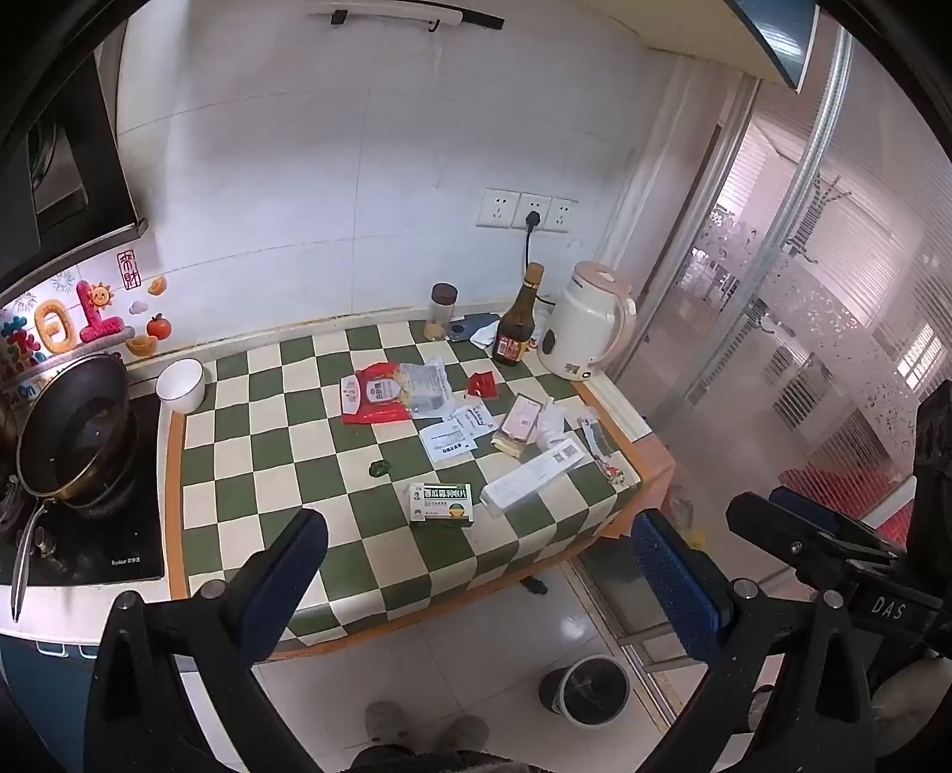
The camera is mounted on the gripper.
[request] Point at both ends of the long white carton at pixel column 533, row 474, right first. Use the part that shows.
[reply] column 581, row 445 and column 483, row 503
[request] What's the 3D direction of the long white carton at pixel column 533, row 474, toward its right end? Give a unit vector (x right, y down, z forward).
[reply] x=0.79, y=-0.28, z=0.54
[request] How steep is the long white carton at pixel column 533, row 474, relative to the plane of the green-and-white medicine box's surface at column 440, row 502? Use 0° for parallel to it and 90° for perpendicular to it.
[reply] 3 deg
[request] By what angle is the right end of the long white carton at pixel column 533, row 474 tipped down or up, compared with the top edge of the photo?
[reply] 31 deg up
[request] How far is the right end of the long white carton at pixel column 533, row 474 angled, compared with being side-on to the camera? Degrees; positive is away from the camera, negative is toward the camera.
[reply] 36
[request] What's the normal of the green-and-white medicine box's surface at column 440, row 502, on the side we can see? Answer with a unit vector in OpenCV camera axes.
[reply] x=0.24, y=-0.72, z=-0.65
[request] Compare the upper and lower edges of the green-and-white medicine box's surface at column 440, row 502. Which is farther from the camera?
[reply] upper
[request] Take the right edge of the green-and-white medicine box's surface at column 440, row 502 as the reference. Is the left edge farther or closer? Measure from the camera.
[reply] closer
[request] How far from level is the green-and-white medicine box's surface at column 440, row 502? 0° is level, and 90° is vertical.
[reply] 2 deg
